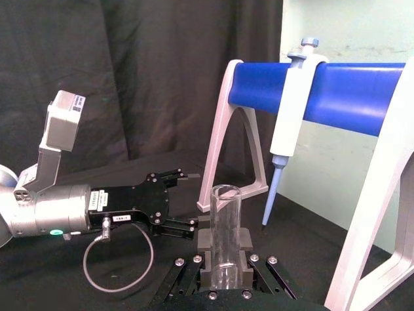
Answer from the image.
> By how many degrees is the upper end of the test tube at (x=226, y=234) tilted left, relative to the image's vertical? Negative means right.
-2
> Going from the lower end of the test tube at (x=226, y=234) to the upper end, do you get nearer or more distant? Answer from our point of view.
nearer
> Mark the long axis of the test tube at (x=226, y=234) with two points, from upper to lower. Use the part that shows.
(x=228, y=184) and (x=223, y=289)
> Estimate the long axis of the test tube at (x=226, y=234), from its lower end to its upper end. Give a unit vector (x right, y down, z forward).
x=0.02, y=-0.98, z=-0.20
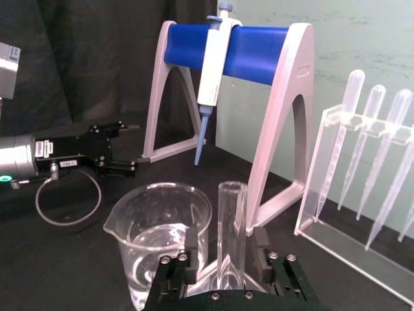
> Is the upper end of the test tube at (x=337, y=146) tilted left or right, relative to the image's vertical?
right
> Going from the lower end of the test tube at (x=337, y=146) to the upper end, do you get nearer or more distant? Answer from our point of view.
nearer
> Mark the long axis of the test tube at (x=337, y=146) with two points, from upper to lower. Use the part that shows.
(x=359, y=69) and (x=316, y=217)
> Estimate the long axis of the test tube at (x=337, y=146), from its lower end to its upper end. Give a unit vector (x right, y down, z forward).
x=0.02, y=-0.88, z=-0.47
